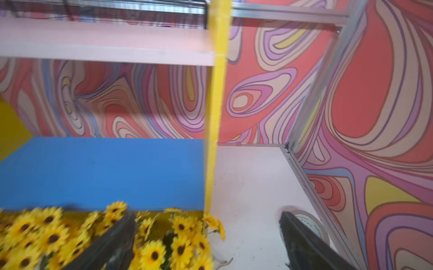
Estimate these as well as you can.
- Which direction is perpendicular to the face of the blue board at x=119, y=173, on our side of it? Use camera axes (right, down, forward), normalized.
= [0.11, -0.80, -0.59]
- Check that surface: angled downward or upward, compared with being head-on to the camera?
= Up.
